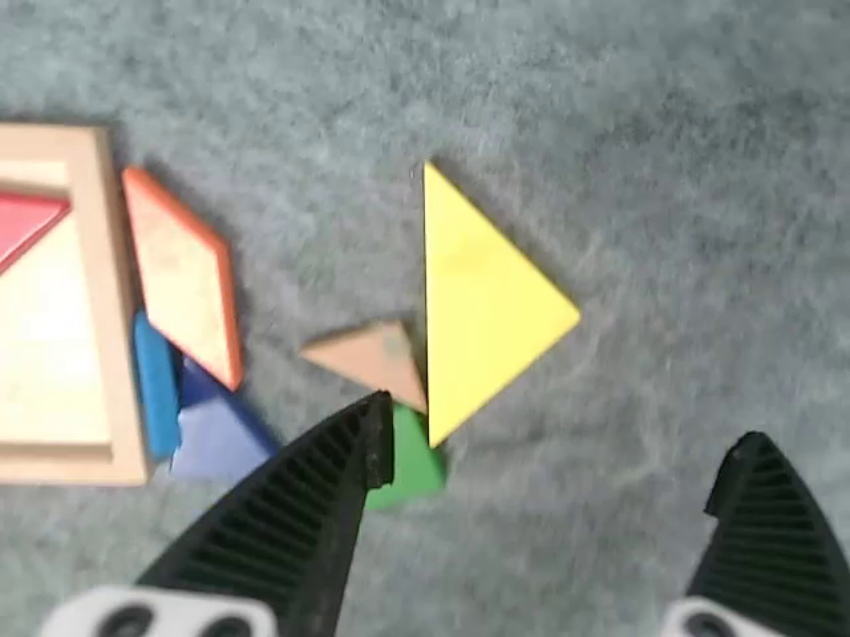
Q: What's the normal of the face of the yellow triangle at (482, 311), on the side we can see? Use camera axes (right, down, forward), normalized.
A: x=0.00, y=0.33, z=-0.95
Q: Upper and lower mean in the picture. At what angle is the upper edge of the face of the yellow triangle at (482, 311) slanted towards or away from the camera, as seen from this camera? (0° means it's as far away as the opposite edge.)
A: 18° towards the camera
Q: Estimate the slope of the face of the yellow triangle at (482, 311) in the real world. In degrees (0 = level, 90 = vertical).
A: 2°
